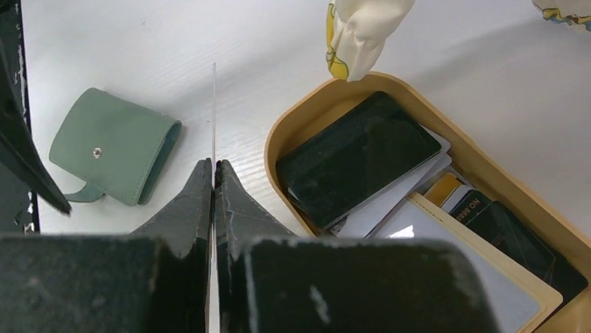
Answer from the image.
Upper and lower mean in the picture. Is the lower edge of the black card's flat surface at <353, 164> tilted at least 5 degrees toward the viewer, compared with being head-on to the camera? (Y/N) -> Y
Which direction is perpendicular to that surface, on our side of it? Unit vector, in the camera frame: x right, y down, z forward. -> (-0.20, -0.34, -0.92)
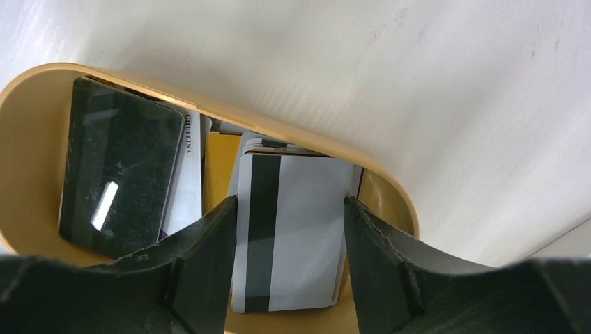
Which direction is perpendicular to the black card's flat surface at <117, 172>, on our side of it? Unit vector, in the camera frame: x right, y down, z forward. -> (-0.12, 0.22, -0.97)
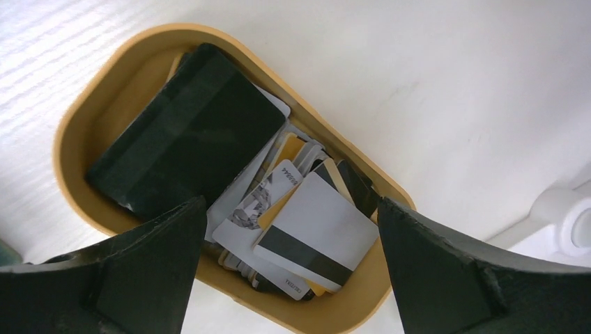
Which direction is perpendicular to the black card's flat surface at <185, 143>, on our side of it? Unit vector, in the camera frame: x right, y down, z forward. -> (0.24, 0.13, -0.96)
